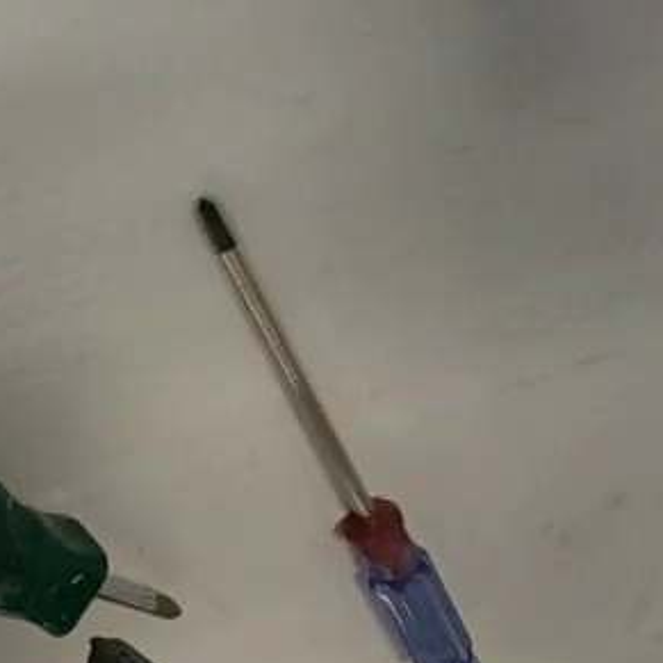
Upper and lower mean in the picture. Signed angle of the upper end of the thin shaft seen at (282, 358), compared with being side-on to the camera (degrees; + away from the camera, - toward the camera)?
-36
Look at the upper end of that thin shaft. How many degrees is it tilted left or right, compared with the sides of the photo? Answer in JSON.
{"direction": "left", "degrees": 27}
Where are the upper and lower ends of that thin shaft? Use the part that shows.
(201, 199) and (363, 516)
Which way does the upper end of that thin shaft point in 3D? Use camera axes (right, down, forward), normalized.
(-0.35, -0.75, -0.56)
